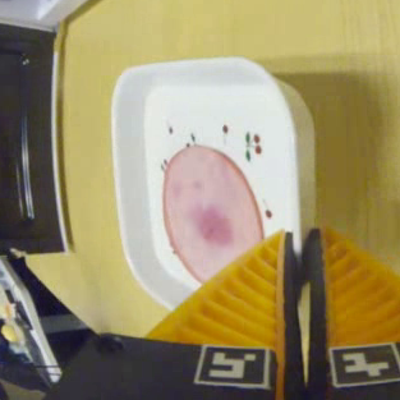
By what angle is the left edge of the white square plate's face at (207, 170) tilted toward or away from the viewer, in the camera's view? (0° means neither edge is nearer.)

53° away.

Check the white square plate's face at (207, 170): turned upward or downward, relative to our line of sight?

Down.

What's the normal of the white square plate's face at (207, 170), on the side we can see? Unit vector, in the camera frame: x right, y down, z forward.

(-0.80, 0.15, -0.58)

